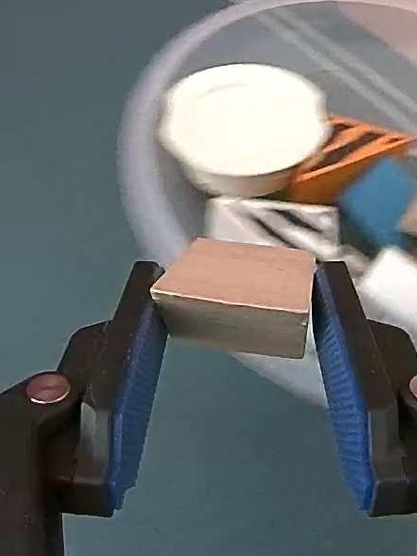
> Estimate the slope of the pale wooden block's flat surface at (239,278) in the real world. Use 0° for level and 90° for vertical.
30°
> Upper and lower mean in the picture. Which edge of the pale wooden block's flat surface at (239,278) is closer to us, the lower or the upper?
Lower
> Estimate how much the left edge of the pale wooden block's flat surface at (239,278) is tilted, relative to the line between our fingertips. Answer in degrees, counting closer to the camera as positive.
2
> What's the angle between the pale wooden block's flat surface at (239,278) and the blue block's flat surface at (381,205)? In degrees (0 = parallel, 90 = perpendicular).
46°
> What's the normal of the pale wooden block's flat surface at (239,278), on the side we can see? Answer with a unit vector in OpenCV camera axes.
[0.03, -0.87, -0.49]
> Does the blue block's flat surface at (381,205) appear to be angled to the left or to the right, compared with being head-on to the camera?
Right
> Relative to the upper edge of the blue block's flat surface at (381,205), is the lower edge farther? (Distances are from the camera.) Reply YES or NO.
NO
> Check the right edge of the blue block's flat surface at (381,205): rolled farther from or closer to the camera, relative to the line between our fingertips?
Farther
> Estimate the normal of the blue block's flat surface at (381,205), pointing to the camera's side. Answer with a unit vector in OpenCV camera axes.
[0.42, -0.30, -0.86]
